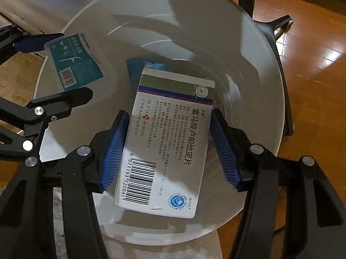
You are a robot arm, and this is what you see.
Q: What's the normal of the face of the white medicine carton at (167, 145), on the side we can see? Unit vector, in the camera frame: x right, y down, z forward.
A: x=0.14, y=-0.17, z=-0.97
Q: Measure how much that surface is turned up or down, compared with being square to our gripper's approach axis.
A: up by 43°
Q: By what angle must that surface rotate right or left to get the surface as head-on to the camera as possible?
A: turn it left by 7°
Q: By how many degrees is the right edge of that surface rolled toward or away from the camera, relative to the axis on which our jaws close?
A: away from the camera by 7°
